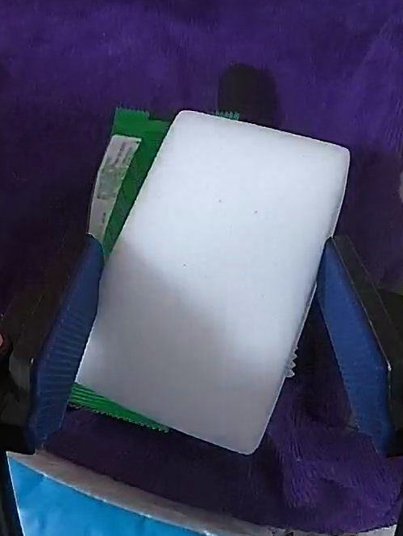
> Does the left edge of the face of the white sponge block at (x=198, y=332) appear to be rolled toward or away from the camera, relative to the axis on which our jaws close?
Away from the camera.
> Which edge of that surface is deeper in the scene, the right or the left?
The left edge.
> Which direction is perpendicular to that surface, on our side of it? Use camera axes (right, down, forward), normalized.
(-0.20, -0.08, -0.98)
